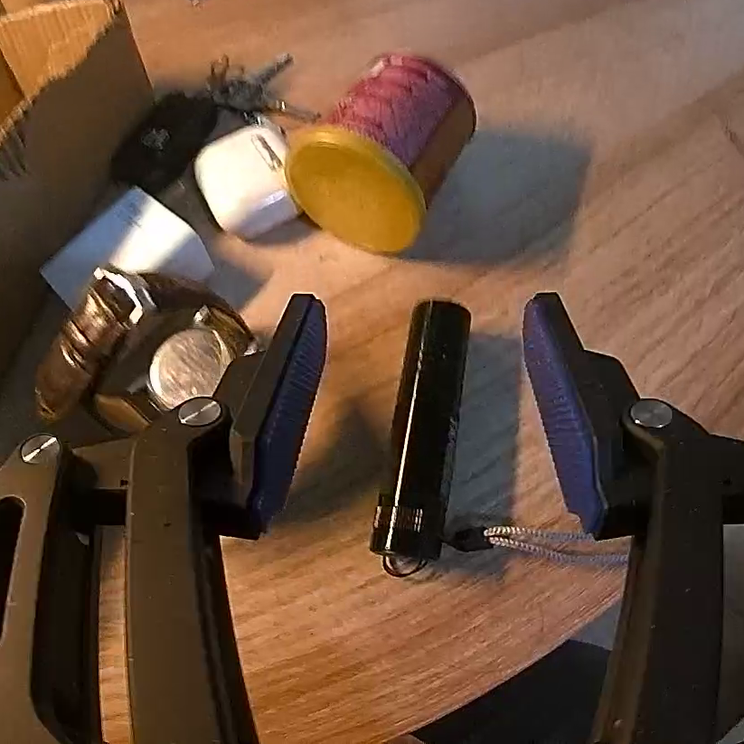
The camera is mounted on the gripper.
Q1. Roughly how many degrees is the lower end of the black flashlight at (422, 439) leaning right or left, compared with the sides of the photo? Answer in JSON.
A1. {"direction": "left", "degrees": 9}

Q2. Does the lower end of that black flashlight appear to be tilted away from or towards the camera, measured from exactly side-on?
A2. towards

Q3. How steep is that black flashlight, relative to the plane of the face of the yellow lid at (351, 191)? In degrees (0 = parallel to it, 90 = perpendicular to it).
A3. 73 degrees

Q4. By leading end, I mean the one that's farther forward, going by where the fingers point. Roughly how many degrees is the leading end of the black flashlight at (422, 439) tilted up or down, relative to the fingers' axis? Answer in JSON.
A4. {"direction": "up", "degrees": 30}

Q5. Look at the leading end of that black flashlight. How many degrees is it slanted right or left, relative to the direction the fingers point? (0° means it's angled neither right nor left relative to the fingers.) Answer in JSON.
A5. {"direction": "right", "degrees": 9}

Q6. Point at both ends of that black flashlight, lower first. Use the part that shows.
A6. (401, 575) and (442, 300)

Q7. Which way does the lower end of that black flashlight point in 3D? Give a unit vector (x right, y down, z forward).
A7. (-0.18, 0.91, -0.37)

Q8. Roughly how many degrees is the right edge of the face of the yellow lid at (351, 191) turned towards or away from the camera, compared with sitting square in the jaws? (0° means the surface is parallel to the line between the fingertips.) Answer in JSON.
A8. {"direction": "towards", "degrees": 24}

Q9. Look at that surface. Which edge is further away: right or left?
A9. the left edge

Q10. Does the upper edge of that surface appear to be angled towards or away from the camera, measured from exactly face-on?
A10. towards

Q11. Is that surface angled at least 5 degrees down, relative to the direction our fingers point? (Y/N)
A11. Y

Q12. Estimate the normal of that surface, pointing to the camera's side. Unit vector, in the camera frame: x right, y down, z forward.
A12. (-0.45, 0.81, -0.38)

